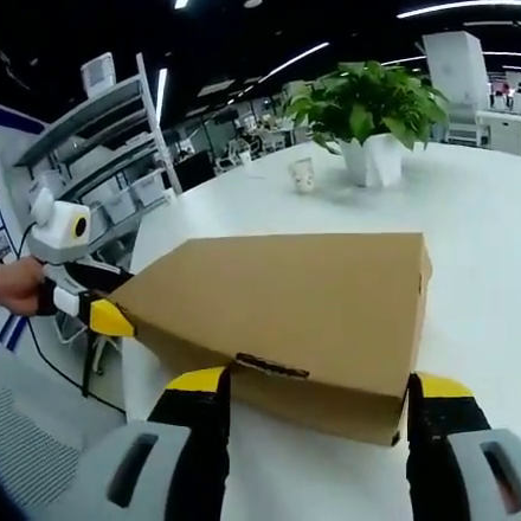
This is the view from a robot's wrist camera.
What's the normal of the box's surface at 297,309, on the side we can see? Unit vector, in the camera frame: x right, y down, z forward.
(-0.34, -0.83, -0.45)
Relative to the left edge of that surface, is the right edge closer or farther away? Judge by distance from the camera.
Closer.
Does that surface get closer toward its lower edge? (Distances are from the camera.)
Yes.
